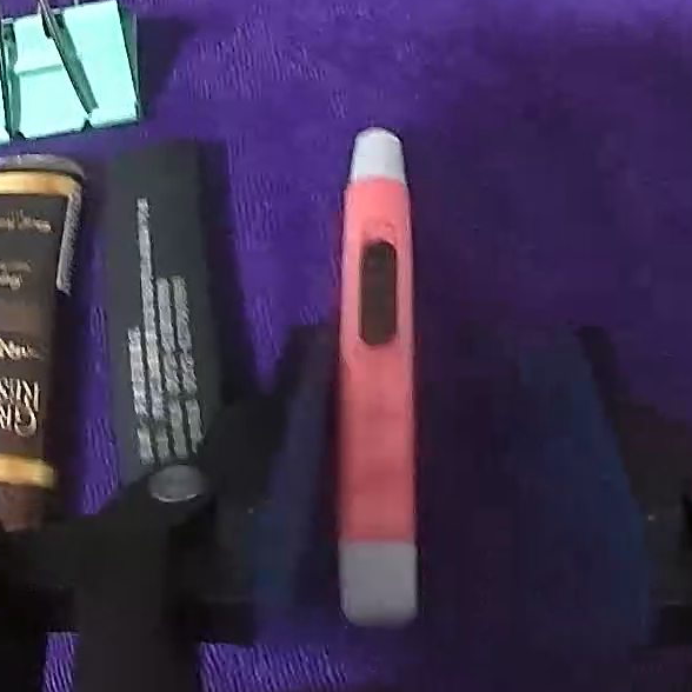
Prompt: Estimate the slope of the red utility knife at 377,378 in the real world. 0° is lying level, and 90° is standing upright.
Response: 0 degrees.

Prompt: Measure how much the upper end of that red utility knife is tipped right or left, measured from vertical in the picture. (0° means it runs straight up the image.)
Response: Left by 1 degree.

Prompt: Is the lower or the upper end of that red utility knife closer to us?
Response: Lower.

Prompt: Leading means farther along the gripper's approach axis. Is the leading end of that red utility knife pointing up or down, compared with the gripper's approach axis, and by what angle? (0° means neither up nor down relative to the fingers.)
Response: Up by 45 degrees.

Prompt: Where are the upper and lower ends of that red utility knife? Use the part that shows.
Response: 378,128 and 382,625

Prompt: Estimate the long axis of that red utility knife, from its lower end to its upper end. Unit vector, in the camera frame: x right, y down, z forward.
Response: x=0.02, y=-0.96, z=0.27

